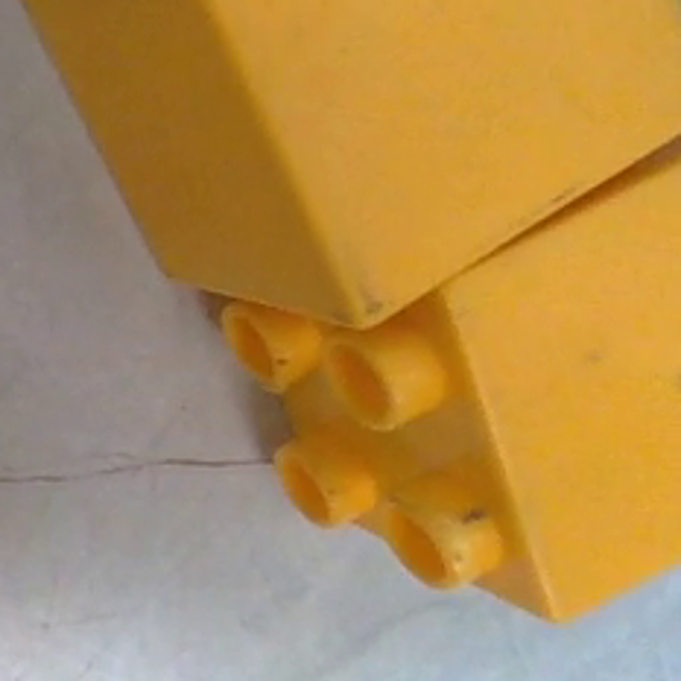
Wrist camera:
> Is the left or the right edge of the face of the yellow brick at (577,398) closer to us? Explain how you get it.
Normal (right, down, forward): [0.55, 0.18, -0.82]
Result: The left edge.
